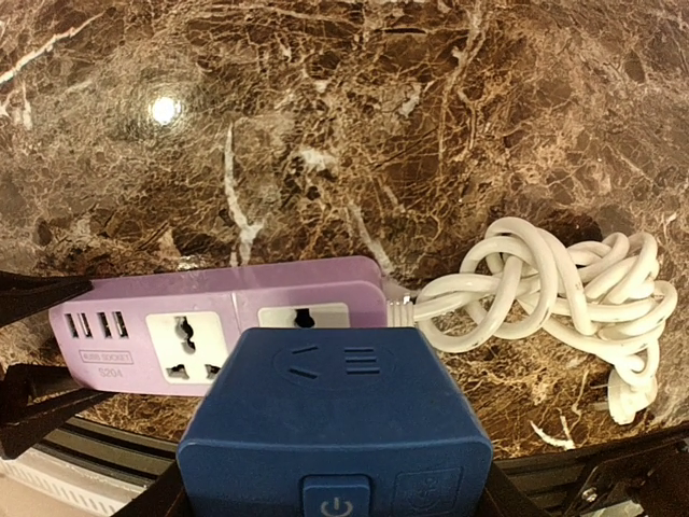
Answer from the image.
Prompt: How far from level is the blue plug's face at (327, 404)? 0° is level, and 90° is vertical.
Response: 86°

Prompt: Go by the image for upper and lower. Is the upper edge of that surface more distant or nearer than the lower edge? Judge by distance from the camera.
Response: more distant

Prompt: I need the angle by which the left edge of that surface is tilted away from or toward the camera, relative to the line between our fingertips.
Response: 0°

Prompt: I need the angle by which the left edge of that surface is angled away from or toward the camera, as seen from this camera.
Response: away by 1°

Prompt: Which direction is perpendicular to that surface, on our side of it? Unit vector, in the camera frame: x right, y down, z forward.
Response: (0.00, -0.98, -0.21)

